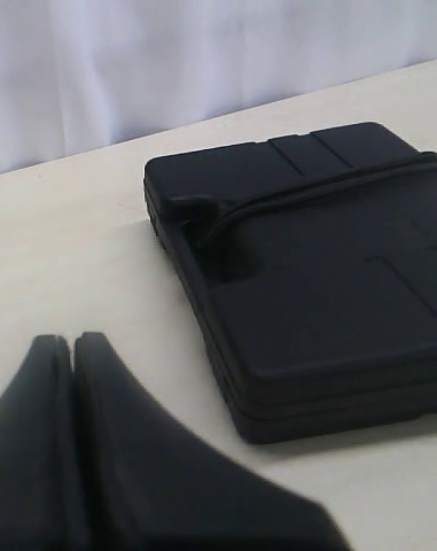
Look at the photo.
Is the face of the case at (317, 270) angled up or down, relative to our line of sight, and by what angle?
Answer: Up by 53°
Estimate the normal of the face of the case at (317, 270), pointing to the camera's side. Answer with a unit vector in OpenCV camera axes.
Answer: [0.00, -0.79, -0.61]
